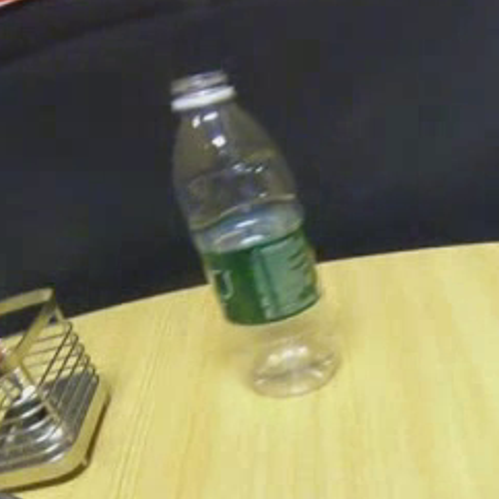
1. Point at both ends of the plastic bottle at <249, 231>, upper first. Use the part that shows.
<192, 76> and <302, 392>
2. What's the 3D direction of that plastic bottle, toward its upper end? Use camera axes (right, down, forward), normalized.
x=-0.27, y=-0.94, z=-0.21
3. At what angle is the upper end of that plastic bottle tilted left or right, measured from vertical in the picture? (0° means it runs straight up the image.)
19 degrees left.
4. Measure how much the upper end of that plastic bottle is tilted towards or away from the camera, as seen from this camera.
11 degrees towards.
